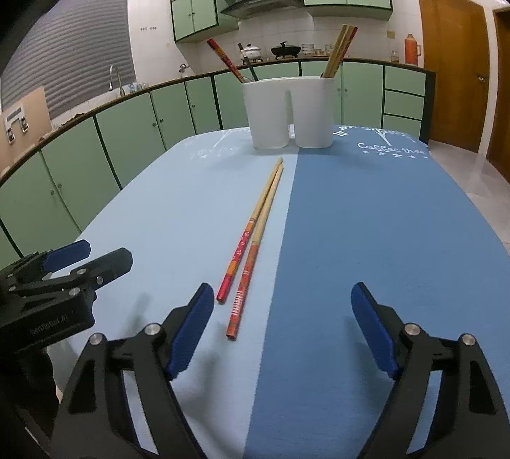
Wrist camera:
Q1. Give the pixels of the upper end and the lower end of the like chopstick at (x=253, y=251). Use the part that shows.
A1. (x=280, y=164) and (x=229, y=339)

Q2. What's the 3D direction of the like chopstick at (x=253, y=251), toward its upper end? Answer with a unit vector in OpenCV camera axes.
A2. (0.22, -0.66, 0.72)

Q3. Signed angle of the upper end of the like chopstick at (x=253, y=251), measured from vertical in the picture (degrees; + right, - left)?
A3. 16

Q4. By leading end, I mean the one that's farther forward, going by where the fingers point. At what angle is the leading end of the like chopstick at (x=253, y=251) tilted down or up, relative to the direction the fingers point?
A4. up by 27 degrees

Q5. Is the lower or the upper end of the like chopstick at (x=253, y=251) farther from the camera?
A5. upper

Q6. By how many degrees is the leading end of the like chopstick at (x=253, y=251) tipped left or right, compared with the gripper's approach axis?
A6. right by 8 degrees

